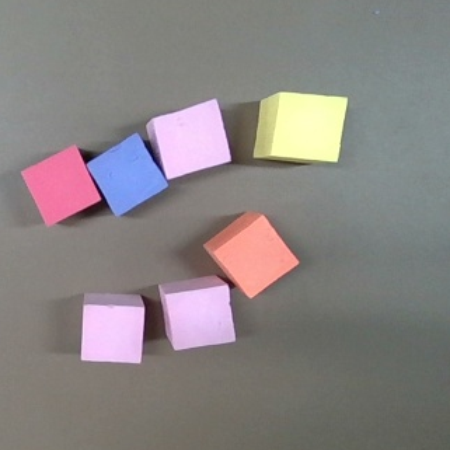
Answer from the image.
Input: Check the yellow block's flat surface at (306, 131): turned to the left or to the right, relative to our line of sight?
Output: to the right
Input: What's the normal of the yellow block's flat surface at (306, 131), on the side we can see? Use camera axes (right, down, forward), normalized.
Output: (0.22, 0.09, -0.97)
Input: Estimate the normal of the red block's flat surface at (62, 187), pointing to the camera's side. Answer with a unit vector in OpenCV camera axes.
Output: (0.23, 0.08, -0.97)
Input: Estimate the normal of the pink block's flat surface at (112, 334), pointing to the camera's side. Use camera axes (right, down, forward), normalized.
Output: (0.23, 0.06, -0.97)
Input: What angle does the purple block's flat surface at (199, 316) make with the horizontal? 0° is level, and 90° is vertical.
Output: 1°
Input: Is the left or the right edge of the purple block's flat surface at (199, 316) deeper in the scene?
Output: the right edge
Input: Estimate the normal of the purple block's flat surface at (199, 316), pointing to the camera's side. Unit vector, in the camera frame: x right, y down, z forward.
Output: (0.22, 0.05, -0.97)
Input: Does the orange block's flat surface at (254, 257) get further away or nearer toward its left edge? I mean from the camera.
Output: nearer
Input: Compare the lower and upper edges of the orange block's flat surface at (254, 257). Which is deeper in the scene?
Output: the lower edge
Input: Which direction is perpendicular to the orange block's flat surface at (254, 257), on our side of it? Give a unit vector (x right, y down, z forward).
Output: (0.23, 0.09, -0.97)
